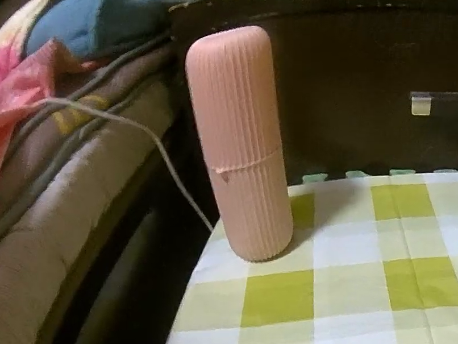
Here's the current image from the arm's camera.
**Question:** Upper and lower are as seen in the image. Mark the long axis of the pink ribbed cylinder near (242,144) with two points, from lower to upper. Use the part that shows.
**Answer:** (262,260) and (231,29)

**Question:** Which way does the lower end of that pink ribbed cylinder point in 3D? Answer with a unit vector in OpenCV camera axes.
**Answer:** (0.21, 0.89, 0.42)

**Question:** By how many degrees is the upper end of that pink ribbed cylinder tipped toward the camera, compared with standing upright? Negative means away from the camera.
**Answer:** 0

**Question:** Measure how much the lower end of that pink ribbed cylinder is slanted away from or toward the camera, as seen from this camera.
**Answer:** 23° away from the camera.

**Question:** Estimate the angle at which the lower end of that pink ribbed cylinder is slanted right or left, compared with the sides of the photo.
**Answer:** 8° right.

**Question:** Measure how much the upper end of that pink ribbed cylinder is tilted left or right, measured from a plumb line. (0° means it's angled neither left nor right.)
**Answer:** 2° right.

